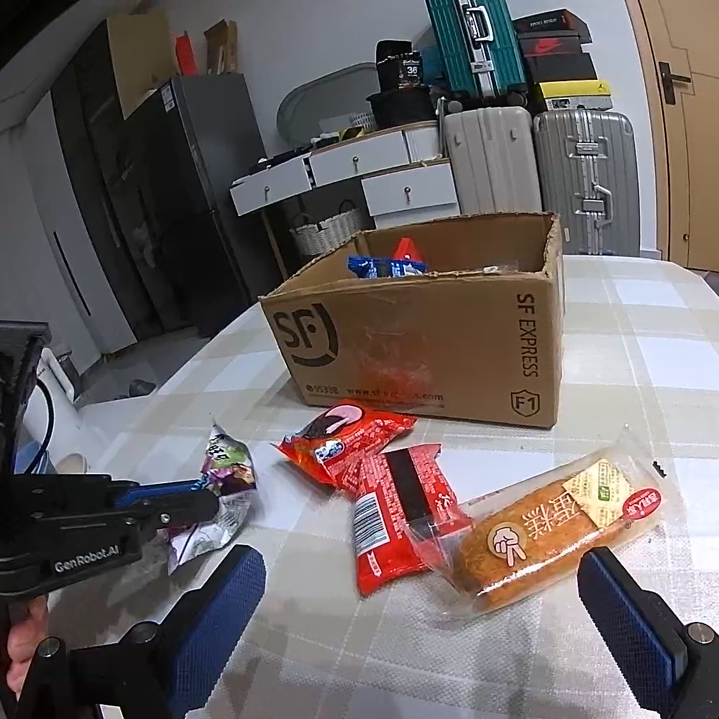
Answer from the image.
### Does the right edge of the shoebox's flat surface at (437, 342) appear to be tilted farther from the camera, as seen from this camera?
no

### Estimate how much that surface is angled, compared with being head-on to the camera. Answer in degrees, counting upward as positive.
-32

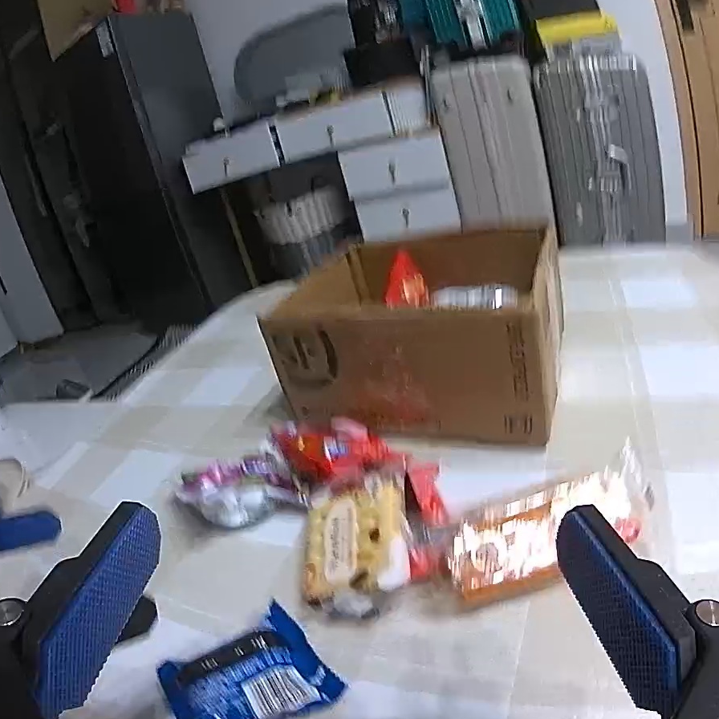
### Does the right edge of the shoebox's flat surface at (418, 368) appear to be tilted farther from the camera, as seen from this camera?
no

